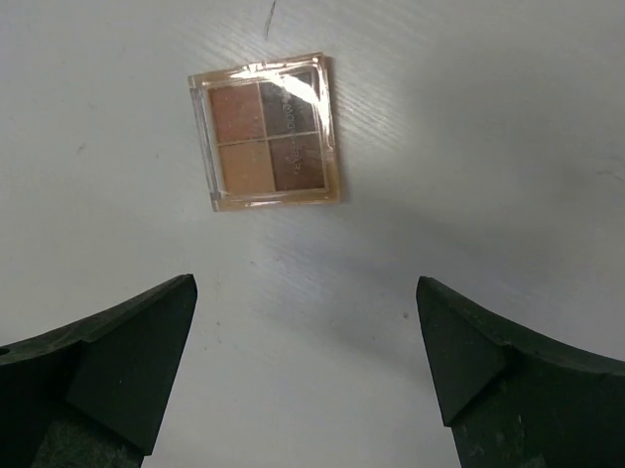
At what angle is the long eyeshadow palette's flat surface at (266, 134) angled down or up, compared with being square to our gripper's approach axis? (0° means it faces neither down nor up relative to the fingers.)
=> up by 34 deg
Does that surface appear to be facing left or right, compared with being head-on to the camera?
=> left
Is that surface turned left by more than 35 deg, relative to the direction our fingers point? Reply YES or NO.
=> NO
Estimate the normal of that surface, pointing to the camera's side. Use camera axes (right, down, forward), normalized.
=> [-0.27, 0.26, -0.93]
